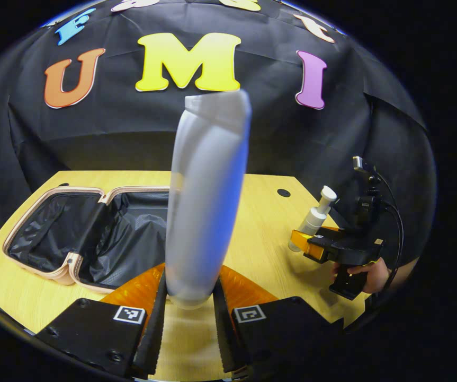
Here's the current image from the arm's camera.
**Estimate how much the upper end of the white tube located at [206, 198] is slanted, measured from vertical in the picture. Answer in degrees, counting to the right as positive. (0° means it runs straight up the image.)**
11

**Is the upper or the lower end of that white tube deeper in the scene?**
lower

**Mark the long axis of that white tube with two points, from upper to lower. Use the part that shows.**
[225, 87] and [182, 308]

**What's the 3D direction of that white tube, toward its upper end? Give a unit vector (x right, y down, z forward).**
[0.19, -0.95, -0.24]

